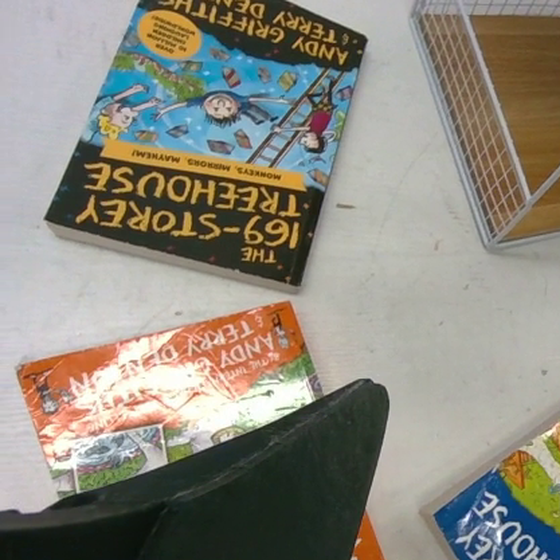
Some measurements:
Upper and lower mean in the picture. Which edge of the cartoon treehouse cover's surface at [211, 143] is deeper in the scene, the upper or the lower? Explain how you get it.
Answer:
Normal (right, down, forward): x=0.07, y=-0.28, z=-0.96
Result: the upper edge
